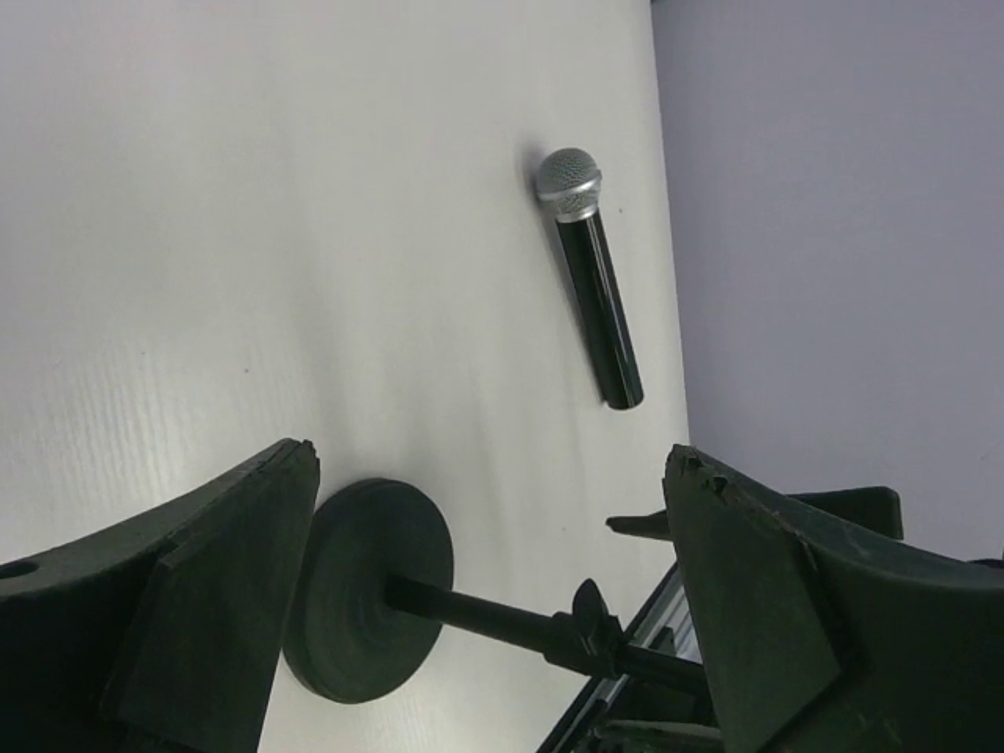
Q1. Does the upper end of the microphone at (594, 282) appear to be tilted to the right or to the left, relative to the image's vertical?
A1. Left.

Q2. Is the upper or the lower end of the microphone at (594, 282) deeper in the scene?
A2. Lower.

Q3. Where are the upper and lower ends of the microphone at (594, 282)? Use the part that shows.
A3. (559, 150) and (626, 408)

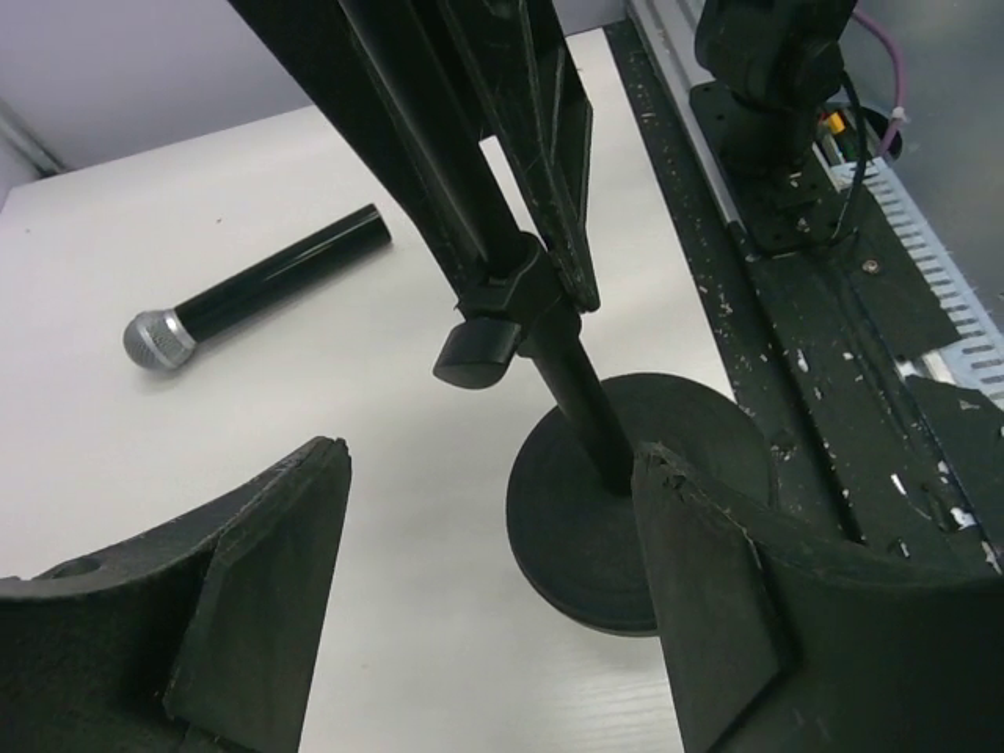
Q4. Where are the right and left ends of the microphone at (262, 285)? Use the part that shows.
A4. (383, 222) and (129, 356)

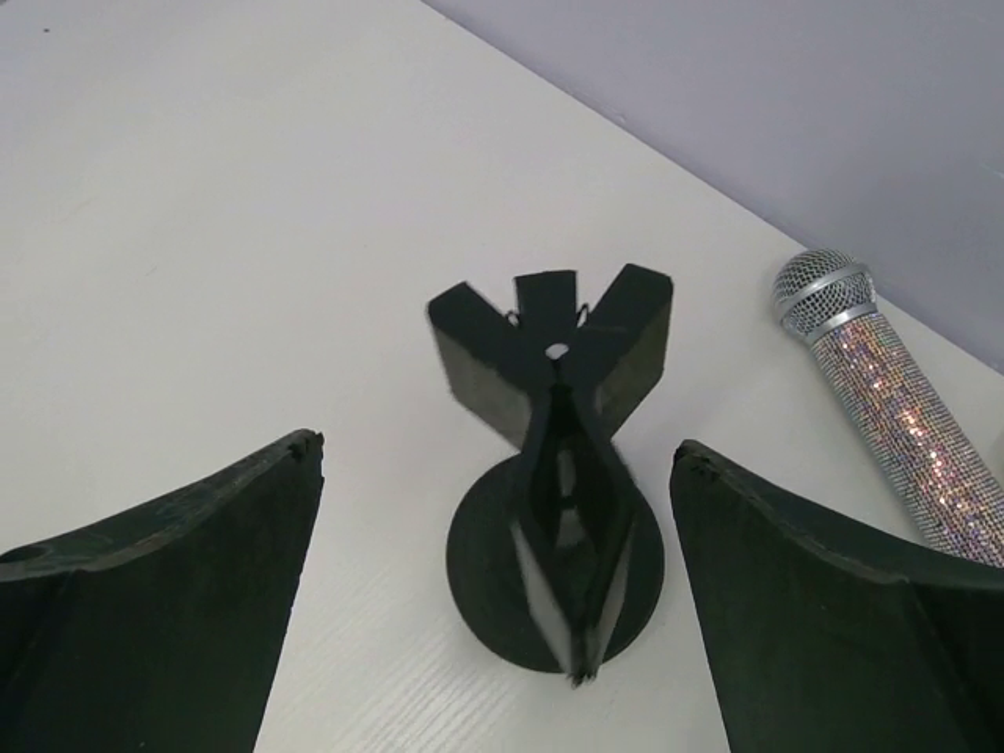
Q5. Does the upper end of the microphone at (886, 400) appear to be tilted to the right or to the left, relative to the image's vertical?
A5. Left.

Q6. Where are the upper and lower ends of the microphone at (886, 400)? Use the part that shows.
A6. (797, 255) and (992, 570)

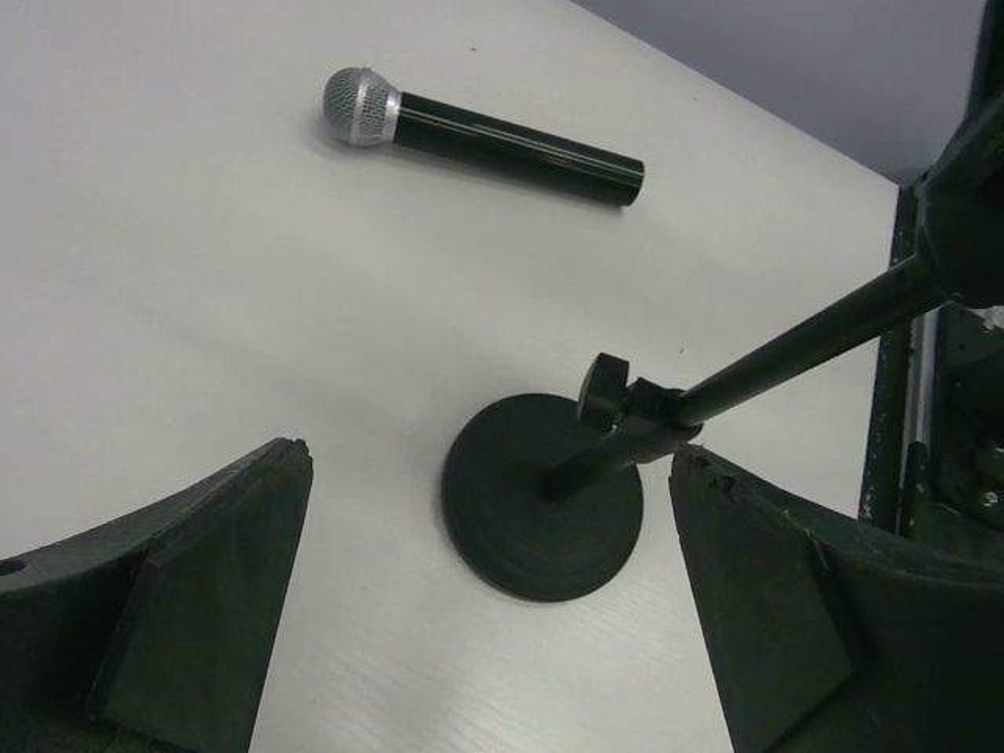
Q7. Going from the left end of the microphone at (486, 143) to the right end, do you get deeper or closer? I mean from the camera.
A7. Deeper.

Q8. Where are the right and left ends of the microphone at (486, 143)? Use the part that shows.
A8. (639, 189) and (323, 95)

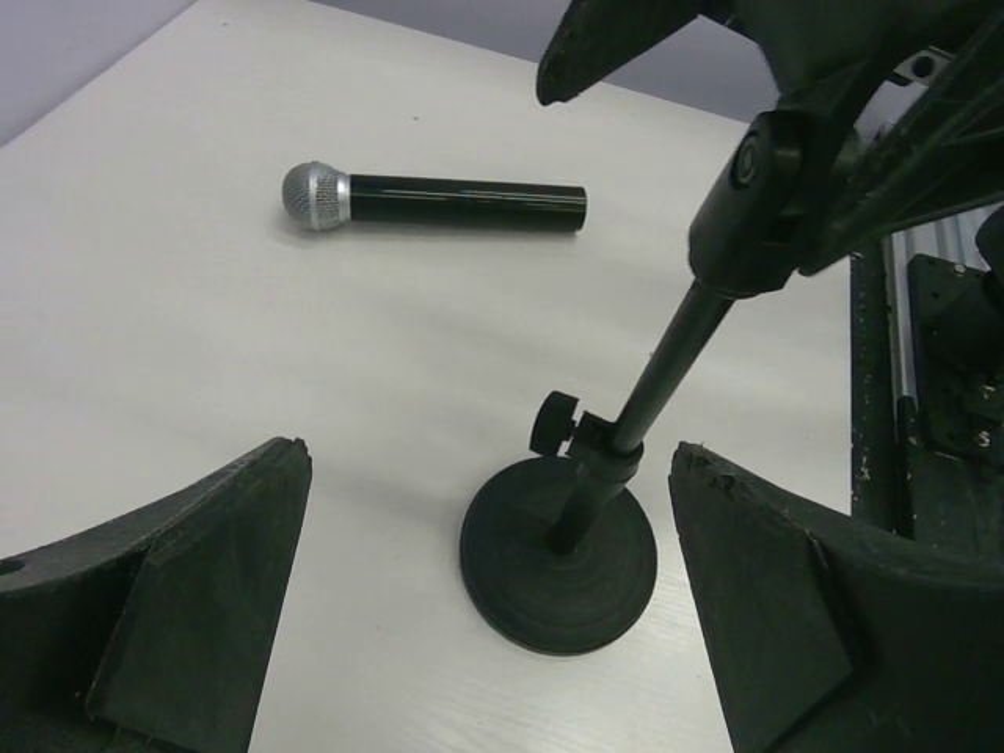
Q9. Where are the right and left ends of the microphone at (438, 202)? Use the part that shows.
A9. (585, 208) and (282, 197)

